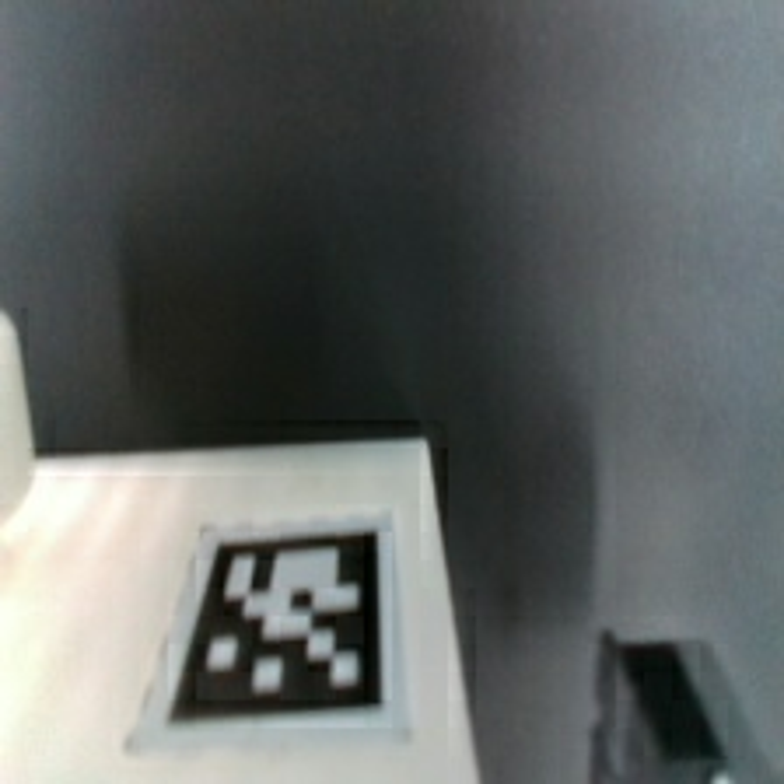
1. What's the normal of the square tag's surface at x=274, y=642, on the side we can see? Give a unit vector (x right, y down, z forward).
x=-0.02, y=-0.92, z=-0.39
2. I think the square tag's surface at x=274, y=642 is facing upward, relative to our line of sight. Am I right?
yep
